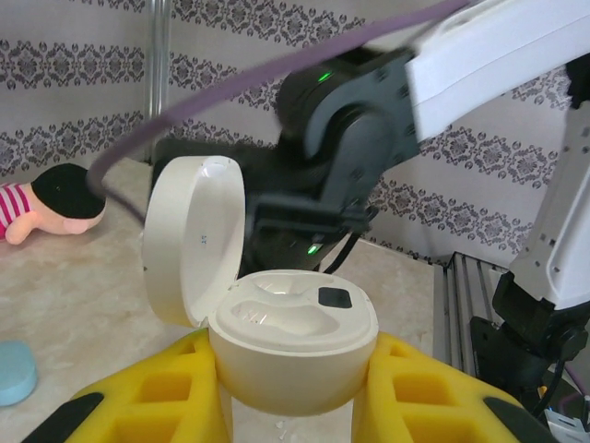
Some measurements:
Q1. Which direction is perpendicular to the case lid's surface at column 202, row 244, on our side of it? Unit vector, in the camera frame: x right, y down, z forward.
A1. (1.00, 0.03, -0.08)

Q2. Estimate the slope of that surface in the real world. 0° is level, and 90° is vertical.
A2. 78°.

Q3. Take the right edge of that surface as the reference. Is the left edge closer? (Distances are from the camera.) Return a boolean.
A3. True

